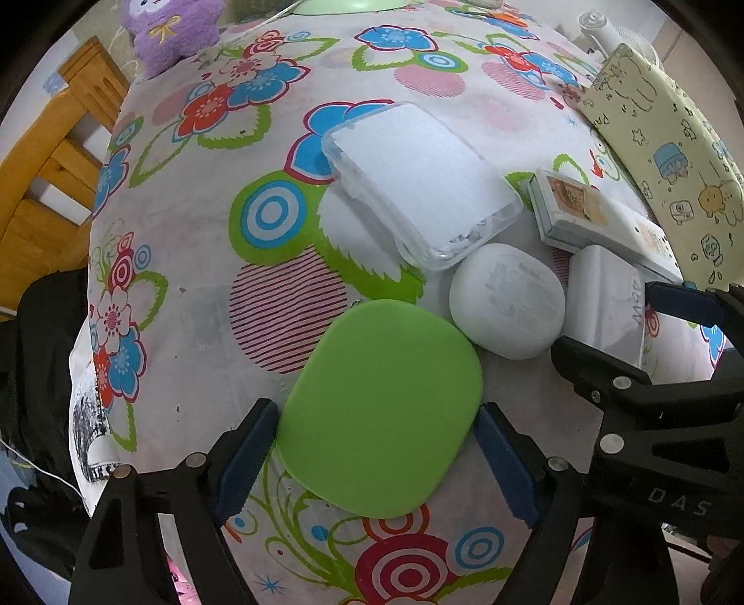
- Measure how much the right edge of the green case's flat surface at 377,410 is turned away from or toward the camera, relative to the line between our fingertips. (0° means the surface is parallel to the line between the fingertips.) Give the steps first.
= Normal (right, down, forward): x=-0.02, y=-0.29, z=-0.96
Line between the fingertips: x=1.00, y=0.01, z=0.00
Result: toward by 1°
